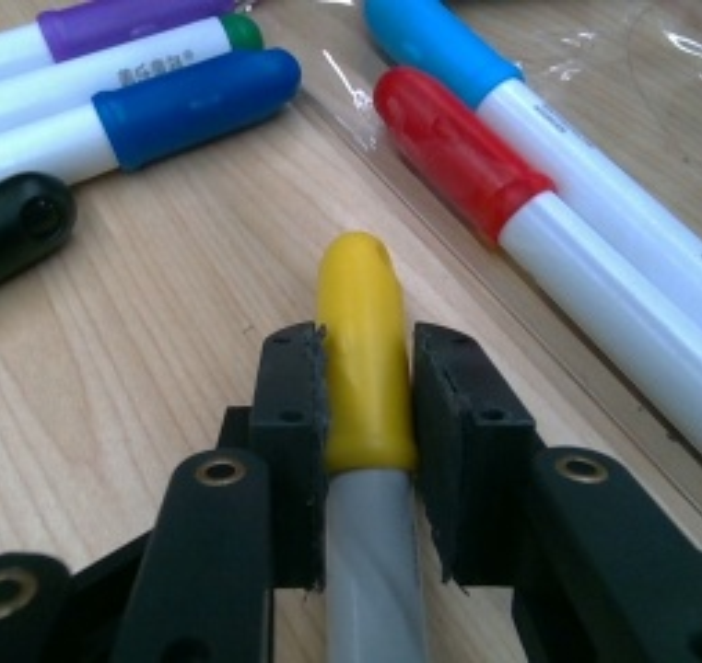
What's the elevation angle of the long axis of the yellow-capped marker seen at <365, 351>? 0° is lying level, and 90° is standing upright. 6 degrees
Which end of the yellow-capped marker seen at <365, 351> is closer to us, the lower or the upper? lower
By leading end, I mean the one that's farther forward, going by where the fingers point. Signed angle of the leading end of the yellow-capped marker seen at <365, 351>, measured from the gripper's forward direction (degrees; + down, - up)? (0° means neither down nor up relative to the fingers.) -39
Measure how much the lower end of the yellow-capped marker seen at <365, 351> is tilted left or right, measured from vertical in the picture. 5 degrees right
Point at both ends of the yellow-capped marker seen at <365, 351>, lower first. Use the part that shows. <375, 472> and <354, 232>
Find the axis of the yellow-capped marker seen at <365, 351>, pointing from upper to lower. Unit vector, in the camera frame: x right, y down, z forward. x=0.06, y=0.84, z=-0.54
